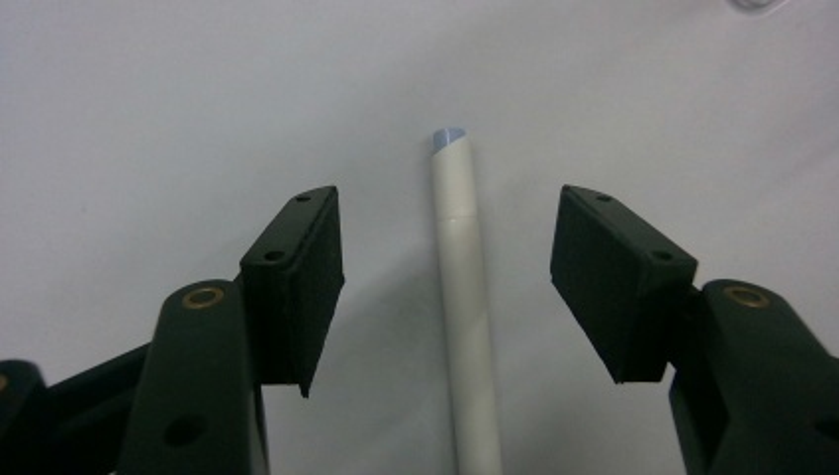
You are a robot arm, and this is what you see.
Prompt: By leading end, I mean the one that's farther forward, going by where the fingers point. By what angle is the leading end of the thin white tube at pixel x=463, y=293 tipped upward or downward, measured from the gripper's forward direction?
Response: Up by 68°.

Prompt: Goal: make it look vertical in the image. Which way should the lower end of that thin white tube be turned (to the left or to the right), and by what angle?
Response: Turn it left by 5°.

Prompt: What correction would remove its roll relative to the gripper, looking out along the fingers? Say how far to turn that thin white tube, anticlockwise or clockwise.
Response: Turn it clockwise by 5°.

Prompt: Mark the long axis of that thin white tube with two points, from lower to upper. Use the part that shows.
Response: x=478, y=474 and x=448, y=129

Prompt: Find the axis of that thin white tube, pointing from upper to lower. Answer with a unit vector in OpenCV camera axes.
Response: (0.08, 0.99, -0.08)

